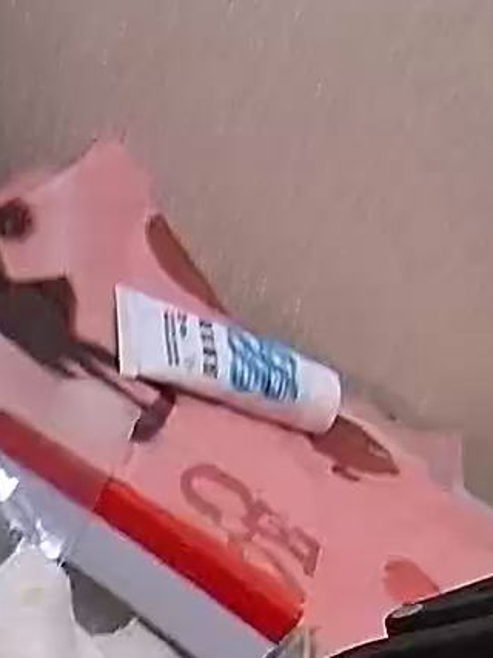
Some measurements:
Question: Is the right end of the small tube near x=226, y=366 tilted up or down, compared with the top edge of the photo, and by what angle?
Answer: Down by 20 deg

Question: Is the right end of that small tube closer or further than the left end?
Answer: Further

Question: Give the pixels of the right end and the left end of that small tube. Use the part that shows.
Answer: x=342, y=411 and x=107, y=325

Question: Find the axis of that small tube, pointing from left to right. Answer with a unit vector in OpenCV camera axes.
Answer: (0.91, 0.28, 0.32)

